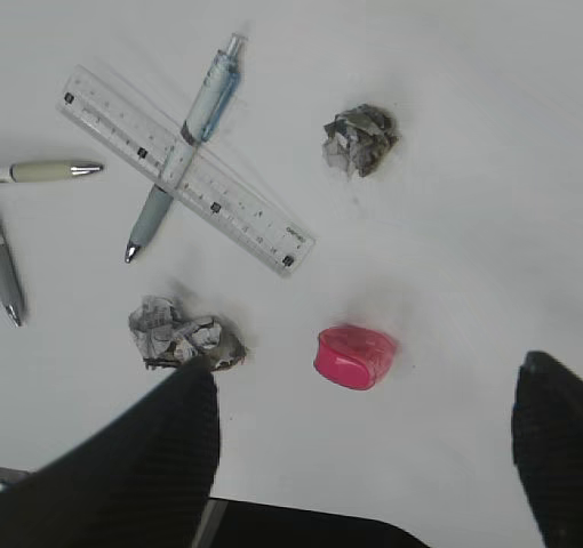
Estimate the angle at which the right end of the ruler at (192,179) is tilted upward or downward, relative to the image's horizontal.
36° down.
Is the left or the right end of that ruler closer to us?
Right.
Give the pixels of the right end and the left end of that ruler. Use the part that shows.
(303,259) and (62,85)
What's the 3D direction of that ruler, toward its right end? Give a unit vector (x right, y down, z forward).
(0.80, 0.59, -0.08)
